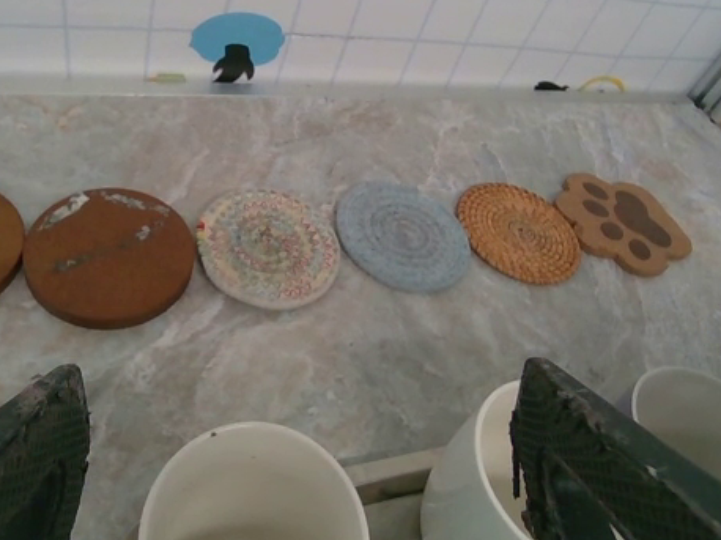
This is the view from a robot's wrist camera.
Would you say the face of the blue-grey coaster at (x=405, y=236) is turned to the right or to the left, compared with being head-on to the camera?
Right
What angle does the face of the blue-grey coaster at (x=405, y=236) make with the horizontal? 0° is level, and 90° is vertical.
1°
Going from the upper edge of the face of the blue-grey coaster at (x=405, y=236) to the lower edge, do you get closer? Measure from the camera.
Yes
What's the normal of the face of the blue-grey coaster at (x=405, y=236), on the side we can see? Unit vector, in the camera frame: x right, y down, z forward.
[0.28, -0.59, -0.75]
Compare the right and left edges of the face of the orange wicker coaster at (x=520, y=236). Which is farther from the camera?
Right
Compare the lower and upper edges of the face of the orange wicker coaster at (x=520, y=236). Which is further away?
Upper
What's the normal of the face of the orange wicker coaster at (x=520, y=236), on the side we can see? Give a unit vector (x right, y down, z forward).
[0.29, -0.59, -0.76]
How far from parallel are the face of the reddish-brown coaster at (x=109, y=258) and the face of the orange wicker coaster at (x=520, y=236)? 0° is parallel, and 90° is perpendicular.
1°
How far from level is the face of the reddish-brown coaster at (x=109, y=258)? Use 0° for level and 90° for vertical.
1°
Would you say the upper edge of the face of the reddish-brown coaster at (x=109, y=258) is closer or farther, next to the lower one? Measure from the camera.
Farther
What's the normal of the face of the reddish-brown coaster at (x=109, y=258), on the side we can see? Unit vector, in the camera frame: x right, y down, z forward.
[0.29, -0.60, -0.75]
